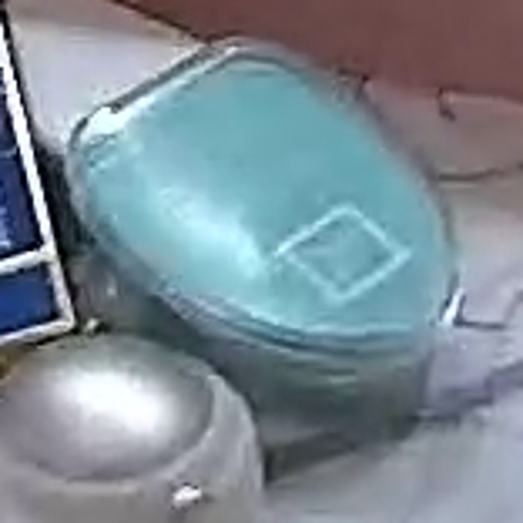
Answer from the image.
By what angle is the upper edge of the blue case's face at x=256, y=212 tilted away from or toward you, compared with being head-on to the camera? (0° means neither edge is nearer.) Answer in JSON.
{"direction": "away", "degrees": 35}
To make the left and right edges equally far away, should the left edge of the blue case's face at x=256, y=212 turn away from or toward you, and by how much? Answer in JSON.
{"turn": "toward", "degrees": 2}
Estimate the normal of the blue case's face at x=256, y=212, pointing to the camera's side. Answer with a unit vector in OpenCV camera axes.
x=-0.02, y=-0.55, z=-0.83
